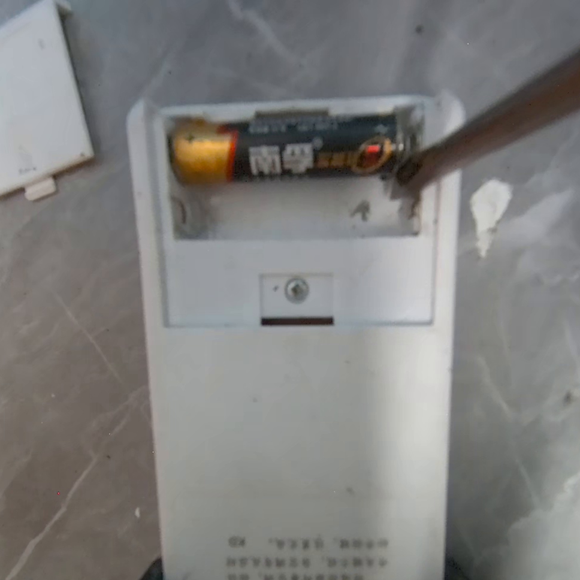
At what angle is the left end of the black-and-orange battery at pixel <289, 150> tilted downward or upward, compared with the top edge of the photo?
down by 3 deg

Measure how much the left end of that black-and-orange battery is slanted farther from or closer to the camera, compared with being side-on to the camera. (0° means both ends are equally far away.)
farther by 6 deg

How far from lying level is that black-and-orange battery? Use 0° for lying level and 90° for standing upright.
17 deg

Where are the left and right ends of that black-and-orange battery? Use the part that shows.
<170, 156> and <407, 144>

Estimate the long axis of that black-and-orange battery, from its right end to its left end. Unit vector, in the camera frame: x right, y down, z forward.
x=-0.99, y=0.03, z=0.11

